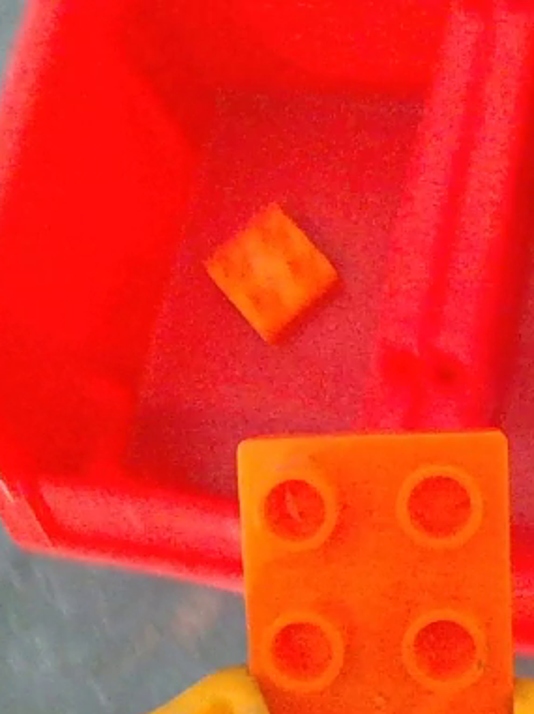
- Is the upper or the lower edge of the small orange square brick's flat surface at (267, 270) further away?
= Upper
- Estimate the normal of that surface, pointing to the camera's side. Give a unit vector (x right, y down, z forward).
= [-0.29, -0.23, -0.93]
